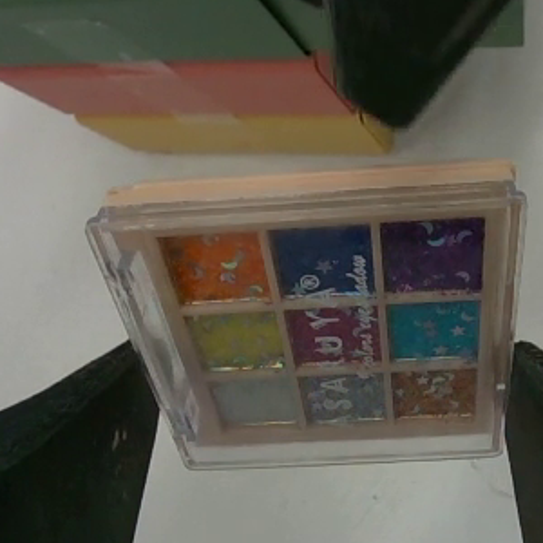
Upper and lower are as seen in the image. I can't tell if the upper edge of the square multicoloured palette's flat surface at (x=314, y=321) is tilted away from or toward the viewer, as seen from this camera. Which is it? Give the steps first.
Normal (right, down, forward): (-0.10, 0.66, -0.75)
Result: toward

